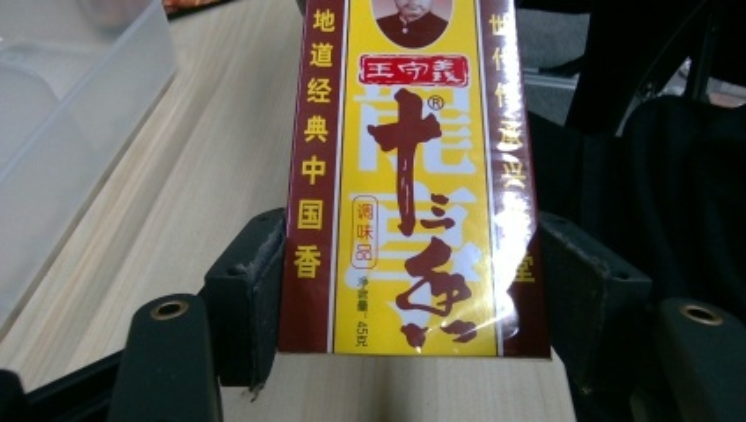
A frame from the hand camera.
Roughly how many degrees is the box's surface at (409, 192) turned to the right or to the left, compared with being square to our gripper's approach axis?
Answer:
0 deg
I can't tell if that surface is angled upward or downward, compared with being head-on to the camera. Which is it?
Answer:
up
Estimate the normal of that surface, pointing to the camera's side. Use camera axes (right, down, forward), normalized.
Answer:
x=0.00, y=-0.31, z=-0.95
